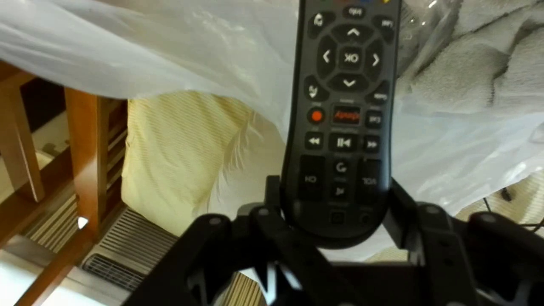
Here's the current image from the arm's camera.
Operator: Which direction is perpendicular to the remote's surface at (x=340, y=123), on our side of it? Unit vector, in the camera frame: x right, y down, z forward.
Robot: (-0.05, 0.06, -1.00)
